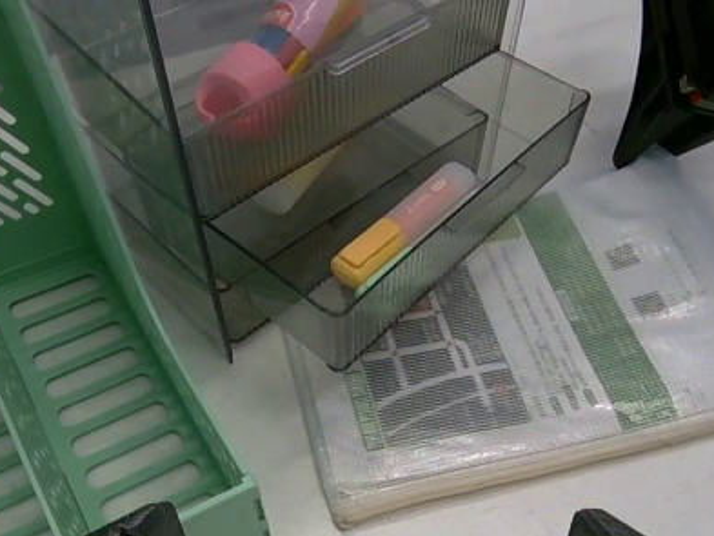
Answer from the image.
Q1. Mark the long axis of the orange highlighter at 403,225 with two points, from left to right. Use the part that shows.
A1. 338,279 and 470,170

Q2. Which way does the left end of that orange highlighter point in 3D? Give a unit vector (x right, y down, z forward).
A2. x=-0.66, y=0.53, z=-0.53

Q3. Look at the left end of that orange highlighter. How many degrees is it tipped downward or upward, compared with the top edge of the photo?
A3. 39 degrees down

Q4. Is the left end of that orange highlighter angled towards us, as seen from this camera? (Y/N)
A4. Y

